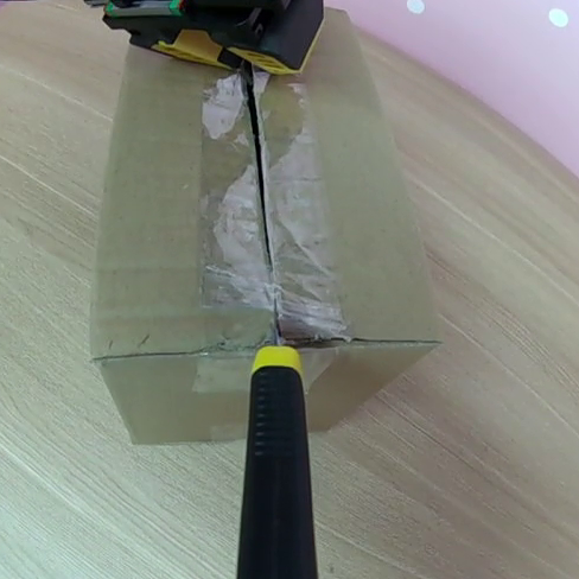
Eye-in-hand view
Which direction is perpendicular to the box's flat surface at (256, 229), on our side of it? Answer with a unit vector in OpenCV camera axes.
[0.20, -0.45, -0.87]
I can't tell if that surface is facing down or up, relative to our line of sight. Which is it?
Up
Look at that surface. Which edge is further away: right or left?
Right
